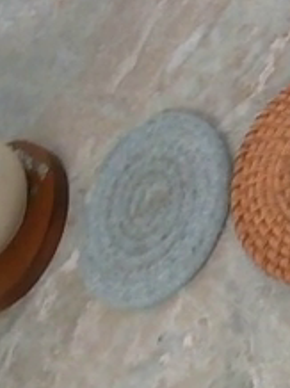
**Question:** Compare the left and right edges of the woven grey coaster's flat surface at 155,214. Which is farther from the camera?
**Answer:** left

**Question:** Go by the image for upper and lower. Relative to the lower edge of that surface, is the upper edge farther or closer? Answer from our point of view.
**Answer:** farther

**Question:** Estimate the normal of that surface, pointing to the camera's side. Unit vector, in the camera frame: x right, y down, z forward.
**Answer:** (-0.70, -0.32, -0.64)

